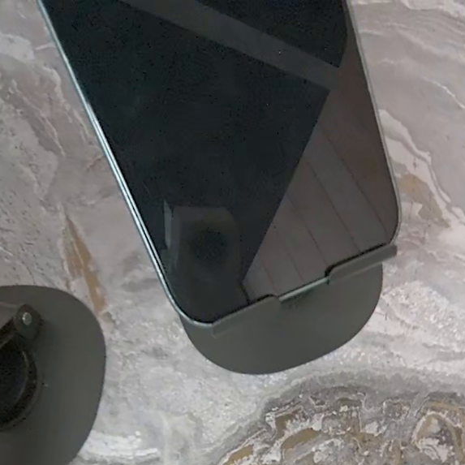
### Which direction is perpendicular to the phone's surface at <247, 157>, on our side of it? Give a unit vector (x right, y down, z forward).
[0.03, -0.01, -1.00]

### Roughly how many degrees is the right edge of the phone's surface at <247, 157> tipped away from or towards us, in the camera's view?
away from us by 4 degrees

